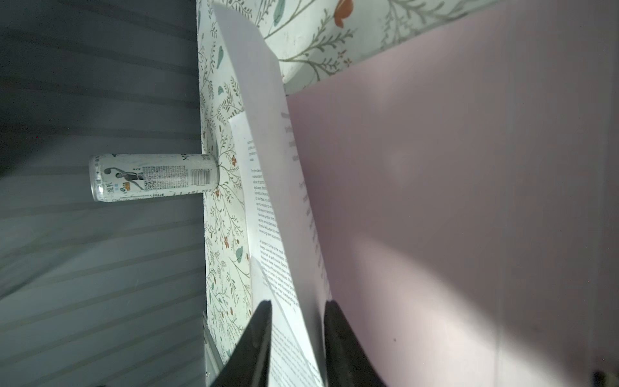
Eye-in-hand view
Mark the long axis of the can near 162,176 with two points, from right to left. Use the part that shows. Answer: 218,173 and 90,179
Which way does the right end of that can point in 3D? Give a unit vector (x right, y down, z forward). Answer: (0.75, -0.09, 0.65)
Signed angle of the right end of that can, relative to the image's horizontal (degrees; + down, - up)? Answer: -2
